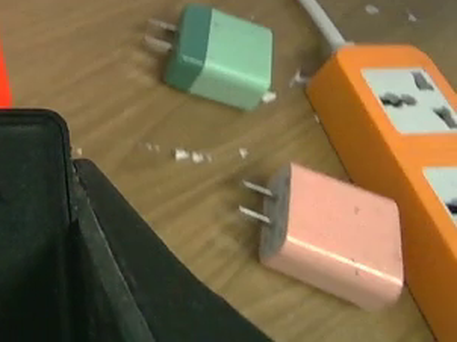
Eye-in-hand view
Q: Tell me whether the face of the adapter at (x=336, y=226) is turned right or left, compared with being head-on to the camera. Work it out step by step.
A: Normal (right, down, forward): (0.36, -0.43, -0.83)
Result: right
